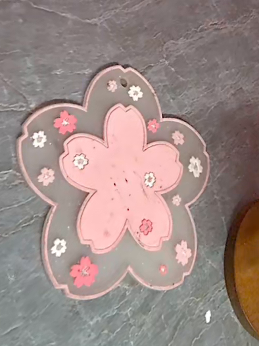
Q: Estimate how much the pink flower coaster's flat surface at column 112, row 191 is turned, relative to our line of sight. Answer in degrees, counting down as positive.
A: -7
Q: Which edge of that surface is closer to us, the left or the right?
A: Left.
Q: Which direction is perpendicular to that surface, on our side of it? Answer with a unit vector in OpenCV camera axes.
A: (0.50, -0.13, -0.86)
